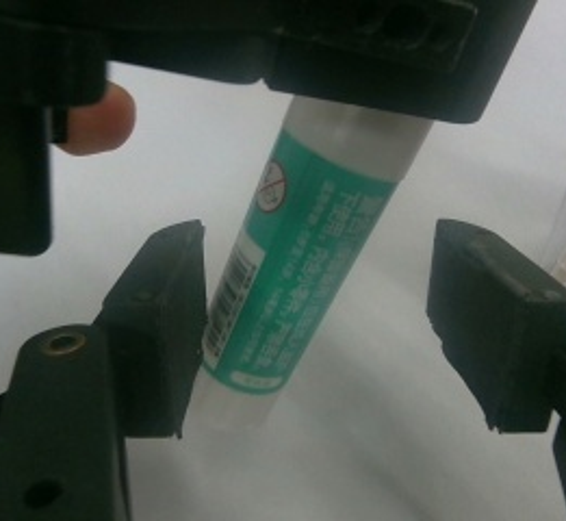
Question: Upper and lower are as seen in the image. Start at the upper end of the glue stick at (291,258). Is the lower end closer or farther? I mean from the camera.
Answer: Farther

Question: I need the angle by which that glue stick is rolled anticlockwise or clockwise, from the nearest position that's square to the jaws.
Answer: 20 degrees clockwise

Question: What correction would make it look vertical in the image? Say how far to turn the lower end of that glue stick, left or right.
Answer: Turn it 23 degrees right

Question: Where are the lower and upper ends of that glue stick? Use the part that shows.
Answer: (219,425) and (363,89)

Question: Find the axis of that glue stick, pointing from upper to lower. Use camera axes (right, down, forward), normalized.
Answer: (-0.34, 0.82, 0.47)

